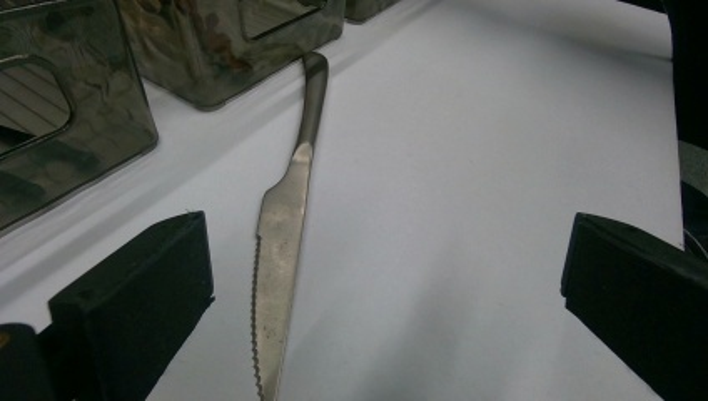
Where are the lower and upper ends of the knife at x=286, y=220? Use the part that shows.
x=248, y=399 and x=322, y=55

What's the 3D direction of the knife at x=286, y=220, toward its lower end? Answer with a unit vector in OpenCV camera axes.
x=-0.05, y=0.76, z=-0.64

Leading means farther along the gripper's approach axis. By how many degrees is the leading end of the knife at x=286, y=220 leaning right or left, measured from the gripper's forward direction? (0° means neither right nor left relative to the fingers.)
right by 4 degrees

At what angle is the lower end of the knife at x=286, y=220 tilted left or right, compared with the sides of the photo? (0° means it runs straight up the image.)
left by 12 degrees

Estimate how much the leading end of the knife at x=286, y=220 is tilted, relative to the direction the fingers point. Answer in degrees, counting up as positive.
32

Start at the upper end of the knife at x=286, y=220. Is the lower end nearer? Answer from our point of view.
yes

